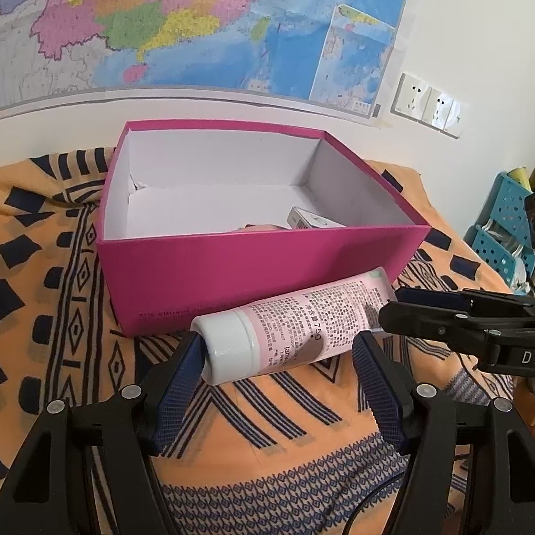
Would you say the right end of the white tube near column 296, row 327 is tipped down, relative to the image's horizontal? Nope
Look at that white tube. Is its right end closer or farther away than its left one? Farther away
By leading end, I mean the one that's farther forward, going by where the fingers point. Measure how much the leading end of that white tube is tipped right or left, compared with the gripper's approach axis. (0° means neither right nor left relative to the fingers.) Right by 54 degrees
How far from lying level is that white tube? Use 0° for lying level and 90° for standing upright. 6 degrees
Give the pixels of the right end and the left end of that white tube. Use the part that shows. column 393, row 289 and column 197, row 359
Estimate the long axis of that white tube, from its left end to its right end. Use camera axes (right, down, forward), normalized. [0.82, -0.15, 0.55]
